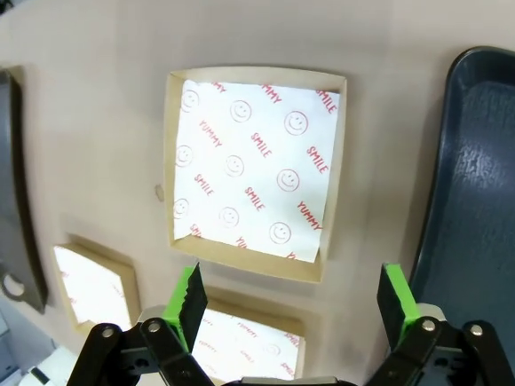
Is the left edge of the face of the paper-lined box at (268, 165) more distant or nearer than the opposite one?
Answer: More distant.
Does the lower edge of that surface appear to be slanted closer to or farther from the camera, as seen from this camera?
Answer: Farther.
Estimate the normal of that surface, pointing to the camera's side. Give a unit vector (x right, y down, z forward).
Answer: (-0.33, 0.26, -0.91)
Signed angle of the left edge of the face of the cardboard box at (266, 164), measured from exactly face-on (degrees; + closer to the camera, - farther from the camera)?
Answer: -18
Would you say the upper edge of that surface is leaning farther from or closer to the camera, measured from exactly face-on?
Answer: Closer.
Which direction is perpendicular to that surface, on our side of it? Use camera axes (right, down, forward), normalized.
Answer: (-0.33, 0.26, -0.91)
